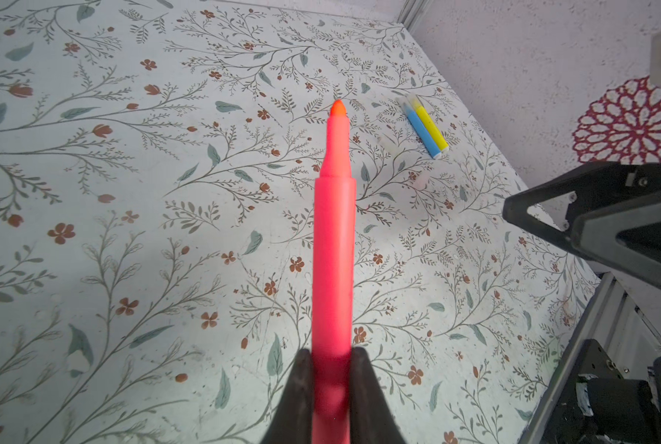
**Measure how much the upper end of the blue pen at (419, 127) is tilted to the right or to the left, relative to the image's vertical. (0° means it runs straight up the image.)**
Left by 32 deg

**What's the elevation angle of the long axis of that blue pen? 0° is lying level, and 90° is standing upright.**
1 deg

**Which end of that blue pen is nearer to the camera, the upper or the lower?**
Lower

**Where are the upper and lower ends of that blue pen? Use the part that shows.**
(399, 96) and (439, 158)

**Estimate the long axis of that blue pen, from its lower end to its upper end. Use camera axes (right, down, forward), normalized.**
x=-0.40, y=-0.86, z=0.31

